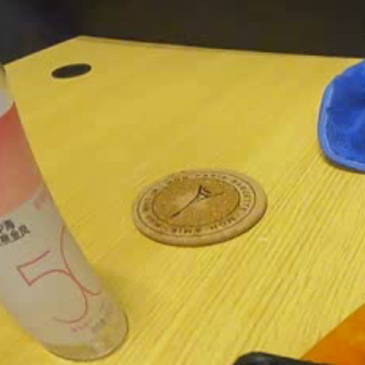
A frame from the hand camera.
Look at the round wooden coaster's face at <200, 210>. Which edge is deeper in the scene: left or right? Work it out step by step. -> Normal (right, down, forward): [-0.25, -0.82, -0.52]
Result: the left edge
